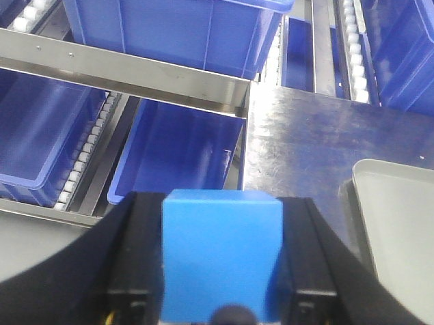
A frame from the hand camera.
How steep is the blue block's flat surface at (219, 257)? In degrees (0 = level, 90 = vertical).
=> 51°.
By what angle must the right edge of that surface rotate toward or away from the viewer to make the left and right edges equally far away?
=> Turn it toward the viewer by 5°.
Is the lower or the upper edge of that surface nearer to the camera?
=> The upper edge.
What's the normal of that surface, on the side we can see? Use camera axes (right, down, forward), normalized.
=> (0.07, 0.17, -0.98)
